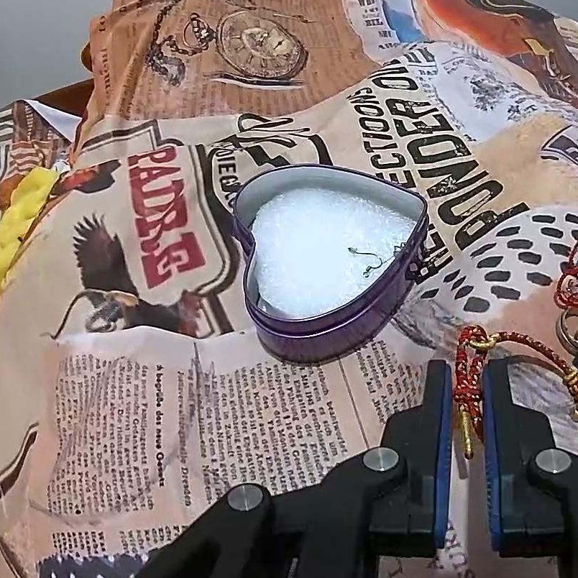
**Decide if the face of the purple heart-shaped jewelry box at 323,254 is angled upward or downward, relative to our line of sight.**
Upward.

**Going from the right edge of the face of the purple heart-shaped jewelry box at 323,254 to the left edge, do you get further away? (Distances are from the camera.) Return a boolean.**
True

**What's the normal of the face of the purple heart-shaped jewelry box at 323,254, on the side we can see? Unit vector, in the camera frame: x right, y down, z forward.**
x=-0.20, y=-0.59, z=-0.78

